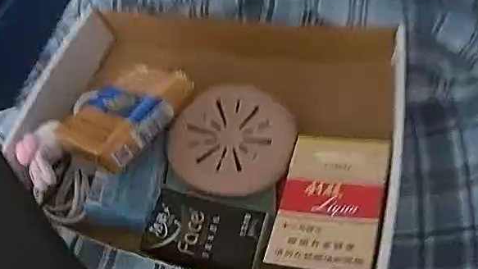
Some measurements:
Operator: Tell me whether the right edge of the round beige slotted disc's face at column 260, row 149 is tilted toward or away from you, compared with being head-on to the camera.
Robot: toward
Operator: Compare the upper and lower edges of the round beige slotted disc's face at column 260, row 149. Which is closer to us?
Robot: lower
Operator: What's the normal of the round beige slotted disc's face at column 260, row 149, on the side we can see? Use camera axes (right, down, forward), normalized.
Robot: [-0.21, -0.38, -0.90]
